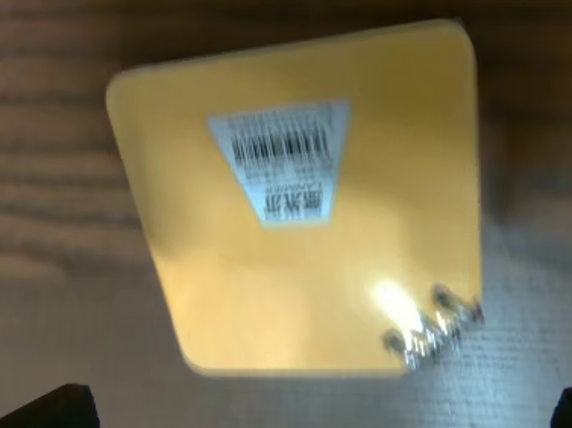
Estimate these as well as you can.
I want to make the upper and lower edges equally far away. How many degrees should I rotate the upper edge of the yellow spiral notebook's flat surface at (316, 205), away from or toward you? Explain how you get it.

Normal (right, down, forward): (-0.24, 0.35, -0.91)
Result: turn it 20 deg away from me

